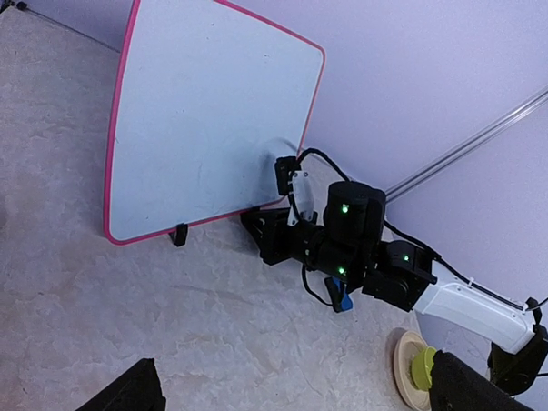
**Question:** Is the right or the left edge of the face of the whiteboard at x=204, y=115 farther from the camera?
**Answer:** Right.

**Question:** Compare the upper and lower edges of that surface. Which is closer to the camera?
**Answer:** Upper.

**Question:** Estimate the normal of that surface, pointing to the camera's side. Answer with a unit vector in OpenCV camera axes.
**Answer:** [0.78, 0.39, -0.49]

